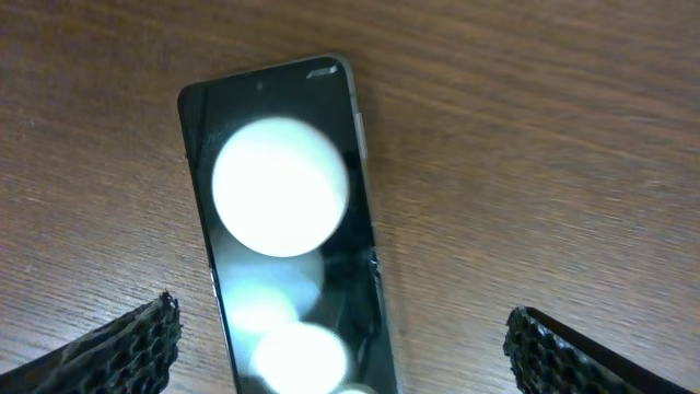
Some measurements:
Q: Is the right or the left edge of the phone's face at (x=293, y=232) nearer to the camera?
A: Right
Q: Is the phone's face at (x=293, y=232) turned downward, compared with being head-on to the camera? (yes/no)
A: Yes
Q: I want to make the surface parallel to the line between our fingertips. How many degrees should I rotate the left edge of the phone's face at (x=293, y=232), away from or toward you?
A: Turn it toward me by 6 degrees
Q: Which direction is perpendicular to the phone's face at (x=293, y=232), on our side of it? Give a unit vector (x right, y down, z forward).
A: [-0.10, 0.09, -0.99]
